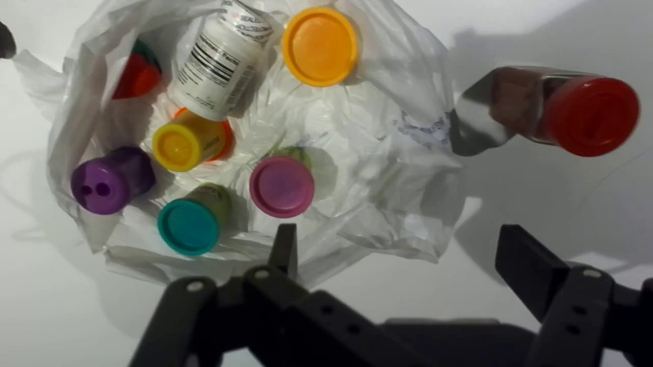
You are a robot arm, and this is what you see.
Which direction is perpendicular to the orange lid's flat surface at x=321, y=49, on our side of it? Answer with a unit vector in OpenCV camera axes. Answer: x=-0.15, y=0.33, z=-0.93
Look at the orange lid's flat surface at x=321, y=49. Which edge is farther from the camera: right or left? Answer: Left
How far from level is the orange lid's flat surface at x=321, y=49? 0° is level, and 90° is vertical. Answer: 6 degrees
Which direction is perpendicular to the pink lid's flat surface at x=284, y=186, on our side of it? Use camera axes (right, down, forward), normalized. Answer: x=-0.10, y=0.32, z=-0.94
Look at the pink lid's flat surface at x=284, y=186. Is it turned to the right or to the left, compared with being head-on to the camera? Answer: Left
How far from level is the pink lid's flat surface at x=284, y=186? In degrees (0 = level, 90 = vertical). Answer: 4 degrees
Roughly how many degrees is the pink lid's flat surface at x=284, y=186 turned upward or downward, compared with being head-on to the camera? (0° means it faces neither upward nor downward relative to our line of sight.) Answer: Down by 20 degrees
